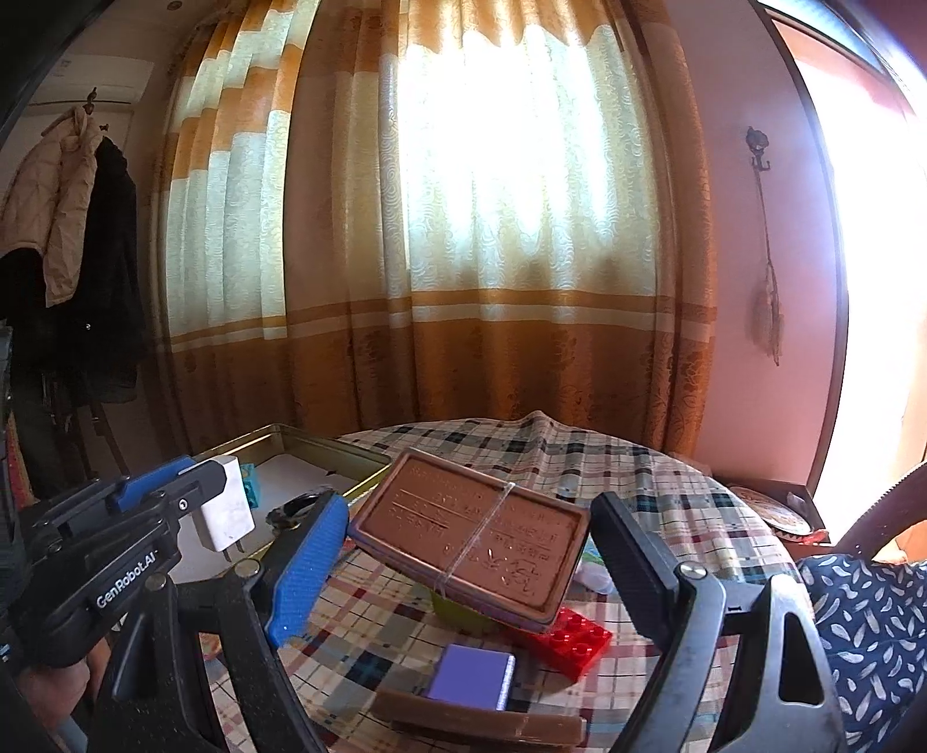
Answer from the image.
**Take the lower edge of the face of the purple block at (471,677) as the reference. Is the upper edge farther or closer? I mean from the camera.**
farther

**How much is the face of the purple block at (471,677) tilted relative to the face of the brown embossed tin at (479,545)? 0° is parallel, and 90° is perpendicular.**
27°

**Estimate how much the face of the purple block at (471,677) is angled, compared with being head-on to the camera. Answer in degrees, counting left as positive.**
-2

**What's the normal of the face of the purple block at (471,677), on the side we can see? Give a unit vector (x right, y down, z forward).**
x=0.02, y=-0.97, z=-0.22

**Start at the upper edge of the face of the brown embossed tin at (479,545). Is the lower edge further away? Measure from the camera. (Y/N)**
N

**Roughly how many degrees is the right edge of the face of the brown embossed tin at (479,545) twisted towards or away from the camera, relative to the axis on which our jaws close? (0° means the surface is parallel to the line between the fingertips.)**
towards by 4°

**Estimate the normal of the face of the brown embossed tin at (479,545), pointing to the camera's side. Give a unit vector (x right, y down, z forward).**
x=-0.07, y=-0.77, z=-0.63

